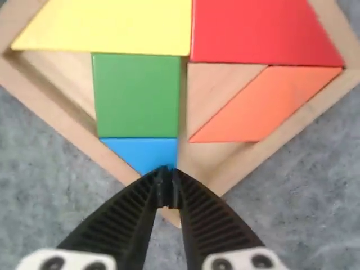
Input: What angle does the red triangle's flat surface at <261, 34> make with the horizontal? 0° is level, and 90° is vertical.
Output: 3°
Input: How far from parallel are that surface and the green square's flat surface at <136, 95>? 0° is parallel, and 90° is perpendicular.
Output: 3°
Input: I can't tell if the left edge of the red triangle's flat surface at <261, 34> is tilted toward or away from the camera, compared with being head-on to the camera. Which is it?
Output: toward
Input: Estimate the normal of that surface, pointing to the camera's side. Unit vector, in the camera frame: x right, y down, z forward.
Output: x=0.11, y=0.35, z=-0.93
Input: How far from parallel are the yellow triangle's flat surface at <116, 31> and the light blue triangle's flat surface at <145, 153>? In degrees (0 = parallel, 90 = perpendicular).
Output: 2°
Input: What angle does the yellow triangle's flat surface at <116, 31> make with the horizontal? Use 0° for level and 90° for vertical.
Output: 3°
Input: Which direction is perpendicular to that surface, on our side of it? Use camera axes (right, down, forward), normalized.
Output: x=0.06, y=0.36, z=-0.93
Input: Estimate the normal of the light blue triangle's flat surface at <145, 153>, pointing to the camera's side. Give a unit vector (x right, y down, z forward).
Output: x=0.08, y=0.38, z=-0.92
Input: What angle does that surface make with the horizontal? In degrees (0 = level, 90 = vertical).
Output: 4°
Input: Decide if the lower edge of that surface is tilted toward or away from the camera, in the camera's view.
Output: away
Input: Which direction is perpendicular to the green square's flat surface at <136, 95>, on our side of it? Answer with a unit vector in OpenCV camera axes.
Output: x=0.06, y=0.36, z=-0.93
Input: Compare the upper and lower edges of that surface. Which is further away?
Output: lower
